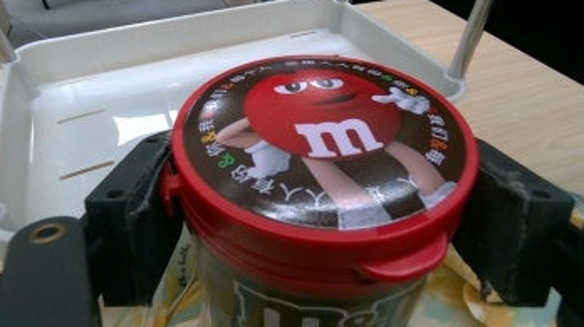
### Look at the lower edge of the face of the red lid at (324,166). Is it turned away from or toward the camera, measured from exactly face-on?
toward the camera

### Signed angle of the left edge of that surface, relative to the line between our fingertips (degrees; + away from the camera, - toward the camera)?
-1

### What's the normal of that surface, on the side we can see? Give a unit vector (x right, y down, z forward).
(0.04, -0.73, -0.69)

